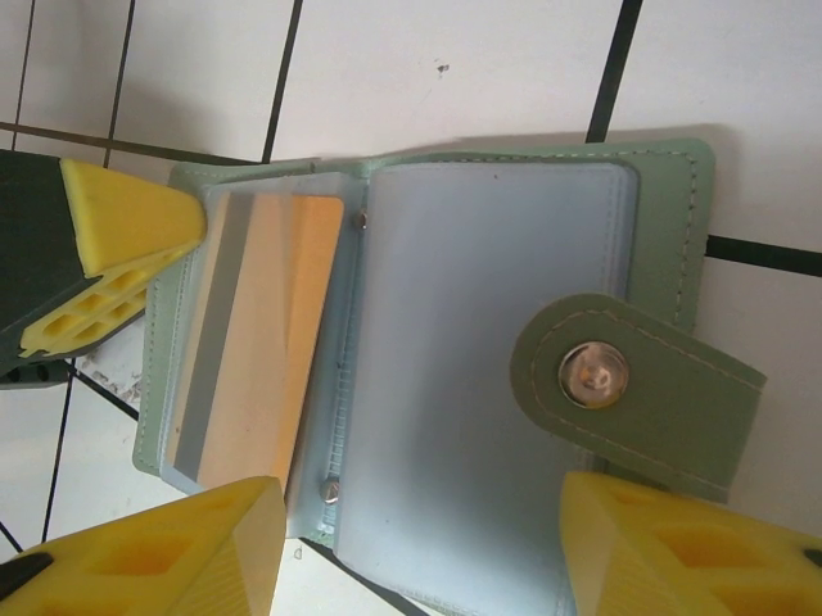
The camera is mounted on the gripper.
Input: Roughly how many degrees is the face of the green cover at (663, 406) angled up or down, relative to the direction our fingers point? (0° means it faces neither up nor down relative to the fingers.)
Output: 20 deg up
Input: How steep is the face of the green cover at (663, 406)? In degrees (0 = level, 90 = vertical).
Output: 30 deg
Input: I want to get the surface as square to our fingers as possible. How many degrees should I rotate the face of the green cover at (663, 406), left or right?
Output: turn it 3 deg right
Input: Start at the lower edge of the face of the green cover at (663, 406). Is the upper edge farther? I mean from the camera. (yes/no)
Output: no
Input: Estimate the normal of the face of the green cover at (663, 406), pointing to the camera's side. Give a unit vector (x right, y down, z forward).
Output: x=-0.06, y=0.10, z=-0.99
